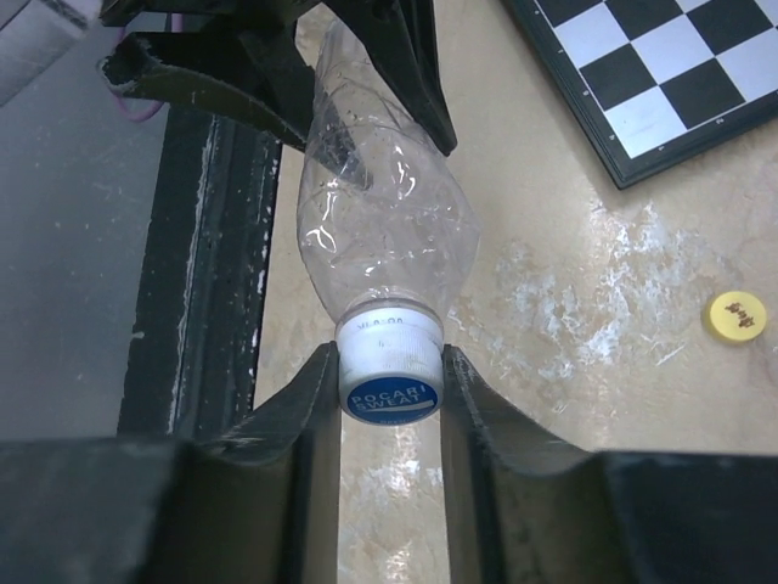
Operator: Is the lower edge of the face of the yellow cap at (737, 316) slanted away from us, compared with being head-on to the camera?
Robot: Nope
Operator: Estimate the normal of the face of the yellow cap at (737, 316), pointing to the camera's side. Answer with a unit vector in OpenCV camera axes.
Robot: (-0.30, -0.19, -0.93)
